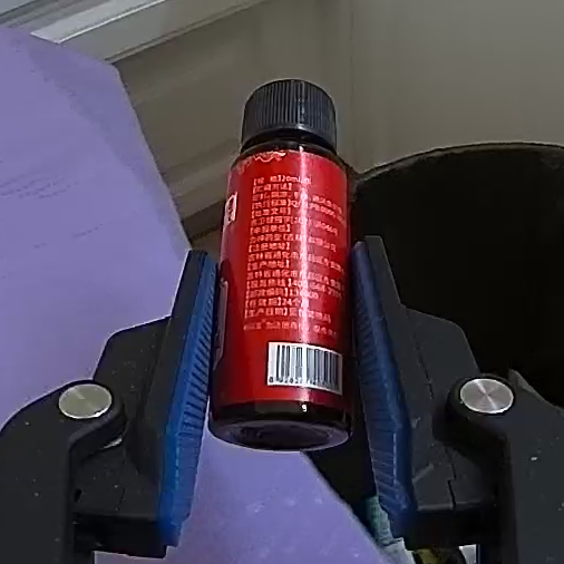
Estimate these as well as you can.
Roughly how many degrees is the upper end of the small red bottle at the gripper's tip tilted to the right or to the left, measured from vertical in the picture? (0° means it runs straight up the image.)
Right by 3 degrees
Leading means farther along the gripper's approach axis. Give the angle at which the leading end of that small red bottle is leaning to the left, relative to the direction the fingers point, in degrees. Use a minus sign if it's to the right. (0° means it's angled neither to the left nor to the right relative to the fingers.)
-4
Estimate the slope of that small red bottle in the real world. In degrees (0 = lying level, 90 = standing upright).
8 degrees
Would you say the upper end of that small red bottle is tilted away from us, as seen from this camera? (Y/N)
Y
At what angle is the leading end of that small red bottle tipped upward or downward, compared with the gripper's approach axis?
Up by 31 degrees
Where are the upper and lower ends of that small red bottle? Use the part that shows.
(294, 79) and (272, 450)
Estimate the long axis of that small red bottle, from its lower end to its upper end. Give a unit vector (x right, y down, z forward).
(0.05, -0.88, 0.47)
